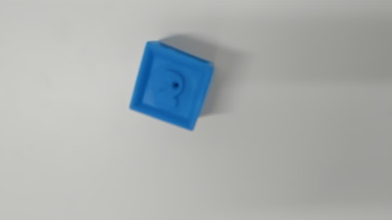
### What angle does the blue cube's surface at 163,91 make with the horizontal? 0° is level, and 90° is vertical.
3°

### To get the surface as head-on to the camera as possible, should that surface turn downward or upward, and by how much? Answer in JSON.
{"turn": "up", "degrees": 8}

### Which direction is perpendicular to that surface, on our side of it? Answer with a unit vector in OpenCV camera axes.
[-0.02, 0.18, -0.98]

